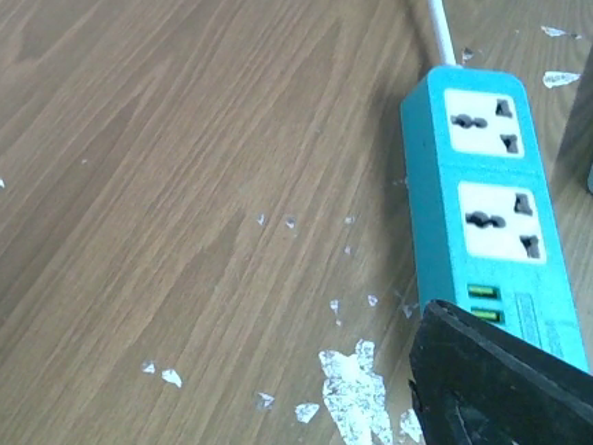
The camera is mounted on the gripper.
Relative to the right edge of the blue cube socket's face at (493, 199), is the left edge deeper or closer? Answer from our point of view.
Closer.
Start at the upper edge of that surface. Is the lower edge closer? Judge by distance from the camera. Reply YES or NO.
YES
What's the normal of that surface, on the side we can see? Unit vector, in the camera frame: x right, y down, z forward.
x=0.21, y=-0.36, z=-0.91
